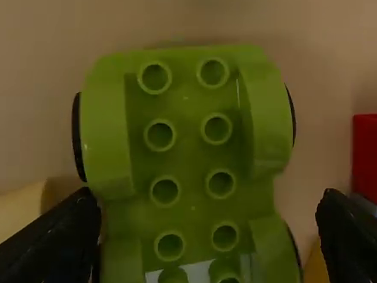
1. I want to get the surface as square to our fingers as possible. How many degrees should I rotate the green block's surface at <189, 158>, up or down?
turn it 23 degrees down
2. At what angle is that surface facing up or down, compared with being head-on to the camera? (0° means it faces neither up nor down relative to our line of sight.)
15 degrees down
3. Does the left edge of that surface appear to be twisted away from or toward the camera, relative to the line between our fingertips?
toward
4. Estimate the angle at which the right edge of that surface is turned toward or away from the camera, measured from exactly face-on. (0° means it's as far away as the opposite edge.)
7 degrees away
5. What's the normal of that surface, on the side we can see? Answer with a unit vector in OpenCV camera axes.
(0.11, 0.21, -0.97)
